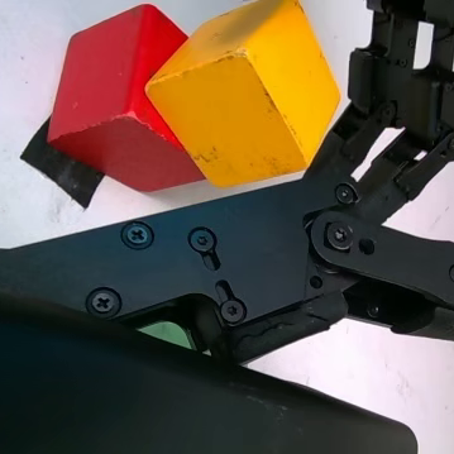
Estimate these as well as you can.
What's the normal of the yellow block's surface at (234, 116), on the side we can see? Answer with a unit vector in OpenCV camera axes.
[-0.37, 0.72, -0.58]
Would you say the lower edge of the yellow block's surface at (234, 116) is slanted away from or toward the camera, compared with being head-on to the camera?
away
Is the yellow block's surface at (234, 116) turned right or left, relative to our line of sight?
left
